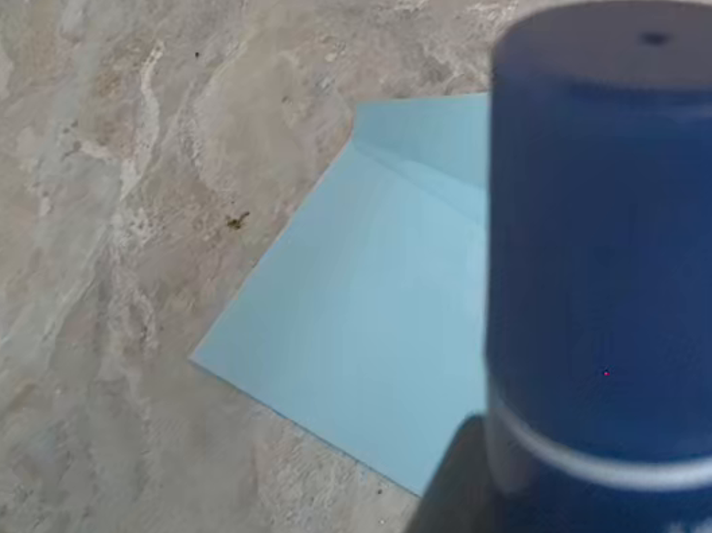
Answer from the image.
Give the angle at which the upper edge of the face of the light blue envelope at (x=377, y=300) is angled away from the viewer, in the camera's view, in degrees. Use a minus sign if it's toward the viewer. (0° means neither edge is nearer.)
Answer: 28
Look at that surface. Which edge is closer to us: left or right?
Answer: The right edge
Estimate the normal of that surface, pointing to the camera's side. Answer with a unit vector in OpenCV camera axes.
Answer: x=-0.32, y=-0.47, z=-0.82
